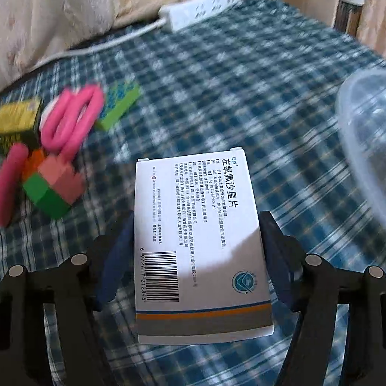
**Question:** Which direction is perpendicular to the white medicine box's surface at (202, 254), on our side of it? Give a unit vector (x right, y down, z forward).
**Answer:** (-0.10, -0.39, -0.91)

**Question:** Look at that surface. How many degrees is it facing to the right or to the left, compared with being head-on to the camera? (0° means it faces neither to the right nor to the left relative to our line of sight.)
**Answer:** Left by 3°.

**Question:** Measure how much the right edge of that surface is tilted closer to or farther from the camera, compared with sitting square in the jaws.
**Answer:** Closer by 6°.

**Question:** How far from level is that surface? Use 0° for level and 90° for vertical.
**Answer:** 4°.

